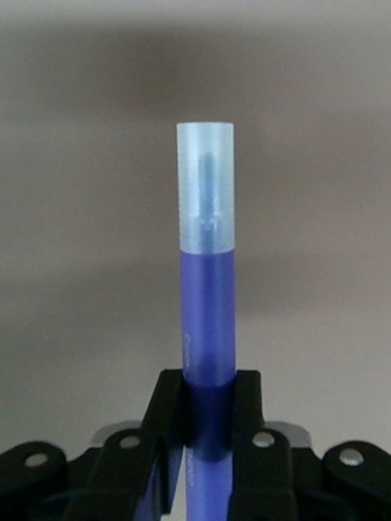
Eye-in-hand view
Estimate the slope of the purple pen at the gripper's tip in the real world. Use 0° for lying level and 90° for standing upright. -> 18 deg.
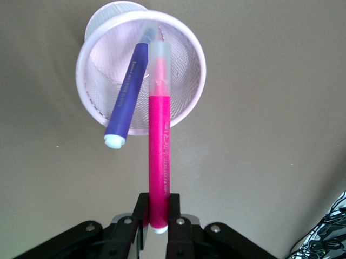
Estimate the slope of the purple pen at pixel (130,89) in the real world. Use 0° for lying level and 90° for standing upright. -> 55 deg.
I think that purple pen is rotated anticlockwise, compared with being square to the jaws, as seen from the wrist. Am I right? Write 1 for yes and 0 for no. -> 0
